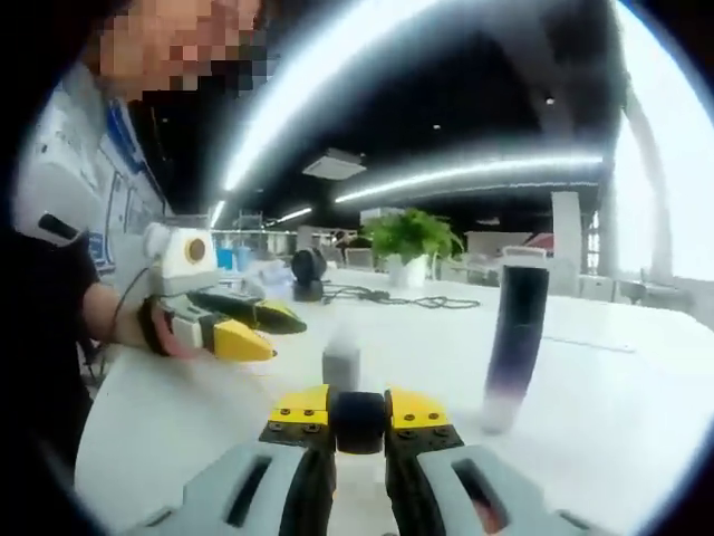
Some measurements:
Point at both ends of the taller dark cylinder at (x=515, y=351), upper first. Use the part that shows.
(x=526, y=266) and (x=490, y=433)

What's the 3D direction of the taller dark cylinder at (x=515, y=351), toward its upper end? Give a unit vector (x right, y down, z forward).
x=0.04, y=-1.00, z=-0.05

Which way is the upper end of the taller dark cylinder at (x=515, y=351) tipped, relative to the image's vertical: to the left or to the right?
right

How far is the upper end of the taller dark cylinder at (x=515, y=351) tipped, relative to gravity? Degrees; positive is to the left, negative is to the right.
-1

